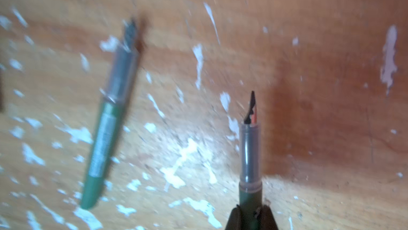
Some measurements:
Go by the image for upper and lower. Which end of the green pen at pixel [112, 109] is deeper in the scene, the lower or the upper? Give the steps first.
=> Ends: lower [84, 209]; upper [137, 20]
Axis, upper to lower (right, down, forward): (-0.36, 0.87, 0.34)
Result: Lower.
